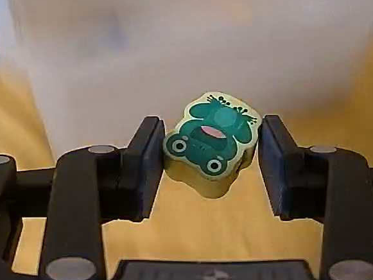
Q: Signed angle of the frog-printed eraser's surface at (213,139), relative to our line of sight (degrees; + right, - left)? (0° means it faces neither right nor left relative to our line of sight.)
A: 6
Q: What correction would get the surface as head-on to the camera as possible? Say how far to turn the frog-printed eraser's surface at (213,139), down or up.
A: Turn it down by 21°
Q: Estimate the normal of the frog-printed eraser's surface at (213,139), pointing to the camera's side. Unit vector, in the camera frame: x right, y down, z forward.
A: [0.06, -0.36, -0.93]
